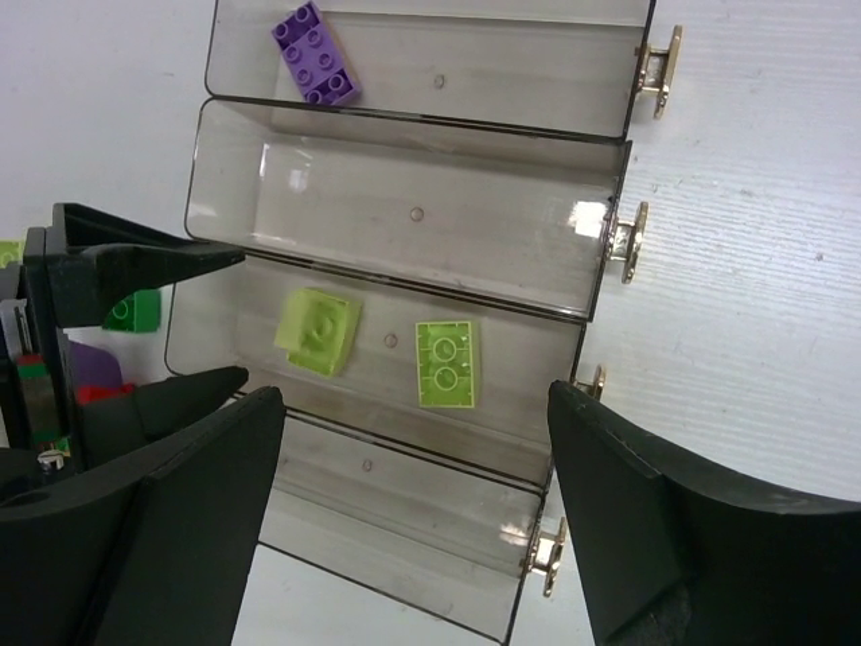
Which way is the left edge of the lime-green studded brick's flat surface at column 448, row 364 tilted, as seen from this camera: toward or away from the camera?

away

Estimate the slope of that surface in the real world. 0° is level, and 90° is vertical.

2°

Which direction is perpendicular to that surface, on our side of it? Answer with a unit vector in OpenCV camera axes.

(-0.31, 0.02, -0.95)

